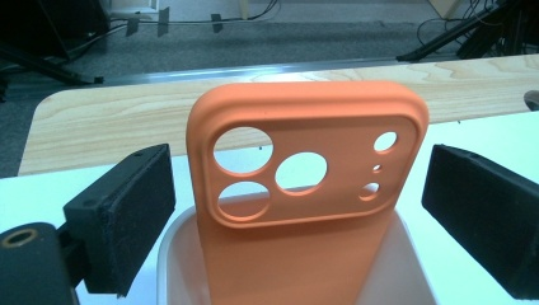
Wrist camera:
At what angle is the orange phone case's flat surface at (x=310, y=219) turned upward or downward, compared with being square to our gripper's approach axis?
18° down
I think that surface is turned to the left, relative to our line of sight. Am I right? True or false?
false
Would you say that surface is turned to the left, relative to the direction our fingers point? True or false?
false
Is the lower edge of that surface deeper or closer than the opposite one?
deeper
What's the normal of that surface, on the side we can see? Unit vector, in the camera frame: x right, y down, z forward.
x=0.15, y=0.57, z=-0.81
